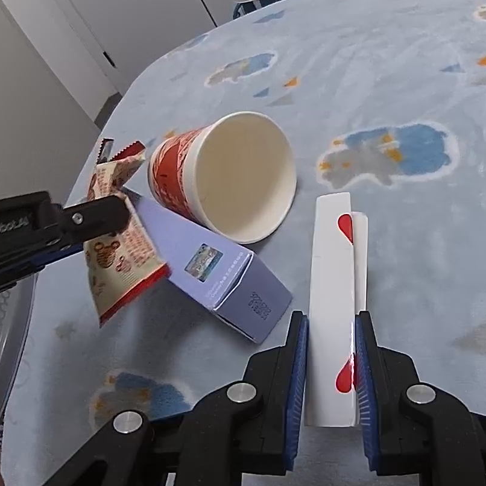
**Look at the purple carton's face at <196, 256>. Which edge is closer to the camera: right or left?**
Right

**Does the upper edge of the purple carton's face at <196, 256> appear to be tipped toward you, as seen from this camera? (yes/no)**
No

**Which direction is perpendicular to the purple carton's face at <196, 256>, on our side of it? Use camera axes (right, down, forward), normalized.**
[-0.48, -0.52, -0.71]

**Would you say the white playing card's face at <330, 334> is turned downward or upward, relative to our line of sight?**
Up

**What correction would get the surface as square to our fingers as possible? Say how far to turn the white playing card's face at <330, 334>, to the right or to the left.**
Turn it 10 deg right

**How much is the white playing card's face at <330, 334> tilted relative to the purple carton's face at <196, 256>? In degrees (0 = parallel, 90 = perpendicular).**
12 deg

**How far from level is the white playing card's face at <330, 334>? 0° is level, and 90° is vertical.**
13 deg

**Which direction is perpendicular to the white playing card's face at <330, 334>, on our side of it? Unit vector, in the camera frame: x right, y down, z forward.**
[-0.32, -0.45, -0.83]

